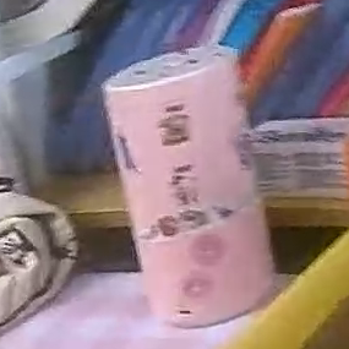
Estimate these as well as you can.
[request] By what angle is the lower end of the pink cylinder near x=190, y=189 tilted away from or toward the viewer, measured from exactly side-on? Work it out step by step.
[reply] Ends: lower x=216, y=325; upper x=169, y=53
Axis, upper to lower (right, down, forward): (0.21, 0.94, 0.28)
Result: 18° away.
